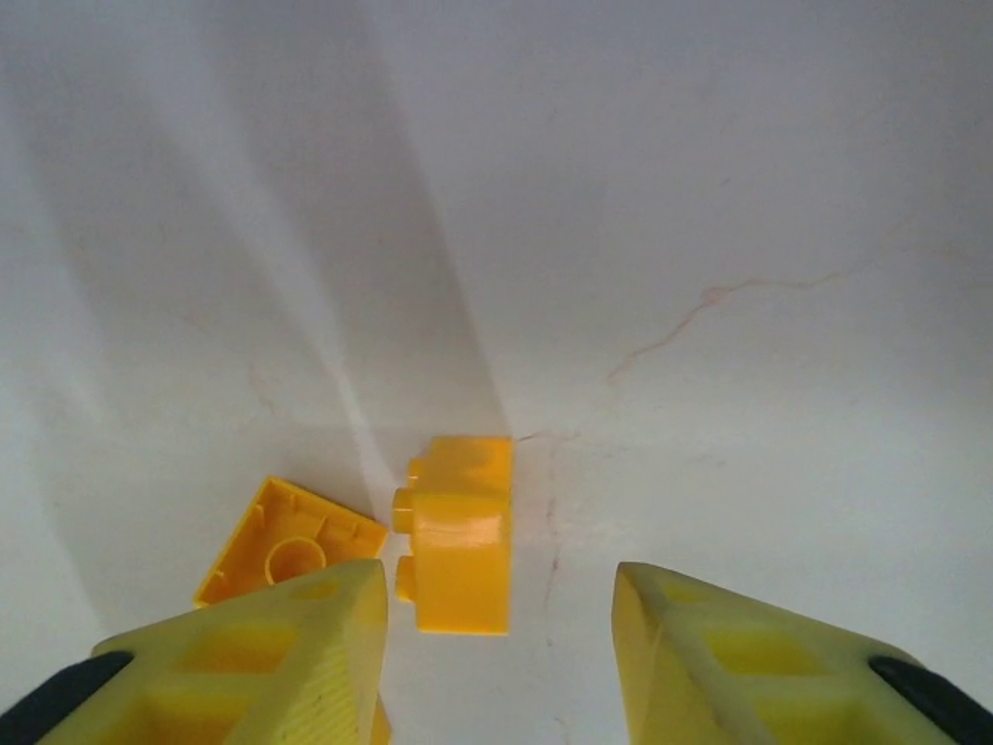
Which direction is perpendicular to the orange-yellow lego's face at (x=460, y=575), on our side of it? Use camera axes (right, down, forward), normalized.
(-0.04, 0.24, -0.97)

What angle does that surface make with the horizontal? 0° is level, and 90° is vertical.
1 degree

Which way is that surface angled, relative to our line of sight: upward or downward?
downward

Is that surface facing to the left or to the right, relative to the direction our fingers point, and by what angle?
2 degrees to the left

